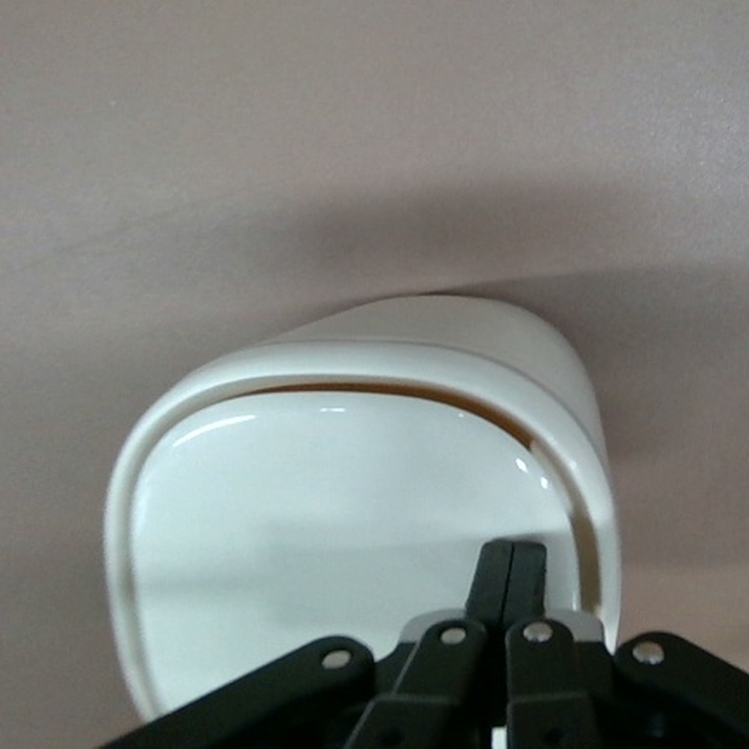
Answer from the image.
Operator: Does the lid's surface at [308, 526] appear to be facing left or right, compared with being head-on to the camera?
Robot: Left.
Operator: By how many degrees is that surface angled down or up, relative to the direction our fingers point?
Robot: Down by 4°.
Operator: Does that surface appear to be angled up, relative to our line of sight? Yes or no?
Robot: No.
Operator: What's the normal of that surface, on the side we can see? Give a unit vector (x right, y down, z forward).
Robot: x=-0.28, y=0.25, z=-0.93
